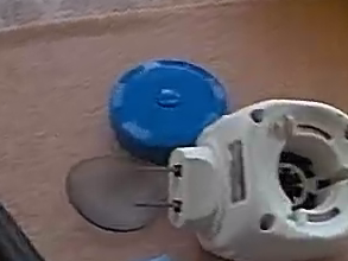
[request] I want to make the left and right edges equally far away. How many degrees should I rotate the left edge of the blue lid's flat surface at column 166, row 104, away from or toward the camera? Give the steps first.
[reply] Normal (right, down, forward): (0.00, -0.65, -0.76)
Result: turn it toward the camera by 1°
